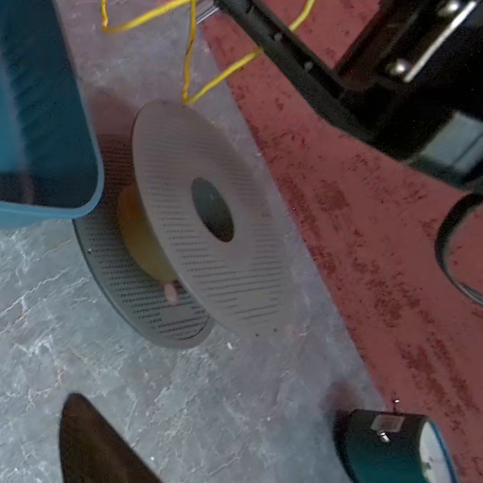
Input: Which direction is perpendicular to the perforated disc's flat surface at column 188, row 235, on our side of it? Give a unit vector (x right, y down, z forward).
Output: (0.86, -0.33, -0.39)
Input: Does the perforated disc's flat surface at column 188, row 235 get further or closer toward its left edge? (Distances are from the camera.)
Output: Closer
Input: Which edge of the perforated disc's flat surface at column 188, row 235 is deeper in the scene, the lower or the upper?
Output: Upper
